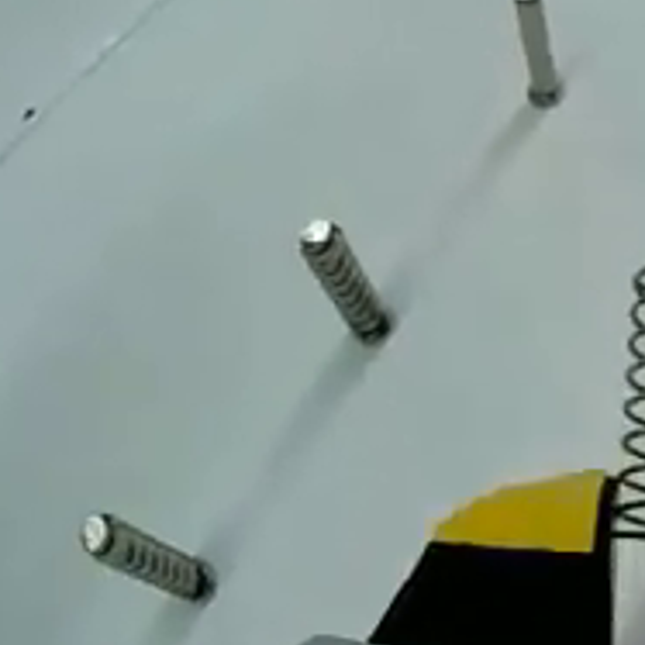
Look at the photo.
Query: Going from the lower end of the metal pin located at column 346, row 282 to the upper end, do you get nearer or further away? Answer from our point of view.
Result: nearer
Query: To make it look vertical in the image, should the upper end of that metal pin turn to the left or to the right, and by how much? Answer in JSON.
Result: {"turn": "right", "degrees": 33}
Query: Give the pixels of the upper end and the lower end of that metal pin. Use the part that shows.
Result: column 310, row 225 and column 383, row 339
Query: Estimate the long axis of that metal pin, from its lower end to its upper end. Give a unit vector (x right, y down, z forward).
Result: [-0.39, -0.50, -0.77]
